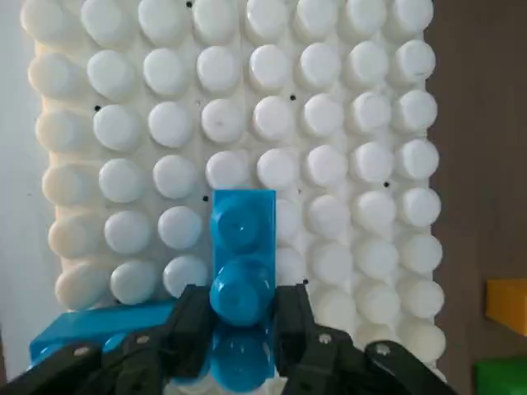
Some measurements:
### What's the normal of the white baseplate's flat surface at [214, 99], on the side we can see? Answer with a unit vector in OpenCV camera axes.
x=0.09, y=0.05, z=-0.99

